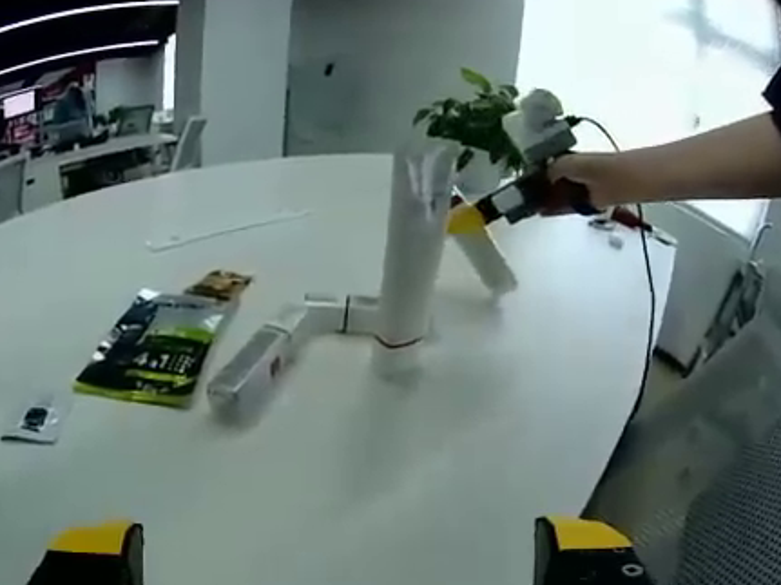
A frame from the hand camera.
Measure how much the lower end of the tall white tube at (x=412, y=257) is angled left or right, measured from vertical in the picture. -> Left by 10°.
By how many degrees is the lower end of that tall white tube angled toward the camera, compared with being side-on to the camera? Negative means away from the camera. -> -23
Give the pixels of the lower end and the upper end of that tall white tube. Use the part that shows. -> (x=390, y=377) and (x=430, y=138)
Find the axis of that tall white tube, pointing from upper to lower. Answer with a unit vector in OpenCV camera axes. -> [-0.14, 0.89, 0.44]
